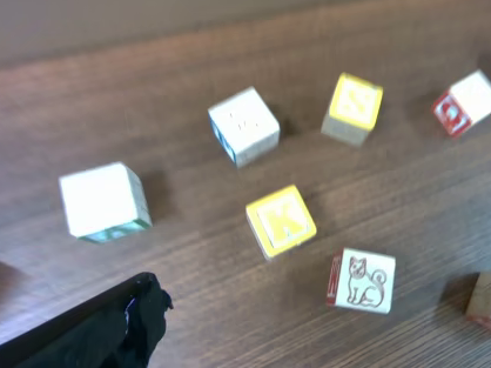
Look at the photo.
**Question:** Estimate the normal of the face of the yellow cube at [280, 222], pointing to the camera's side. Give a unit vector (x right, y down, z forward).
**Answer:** [0.01, -0.21, -0.98]

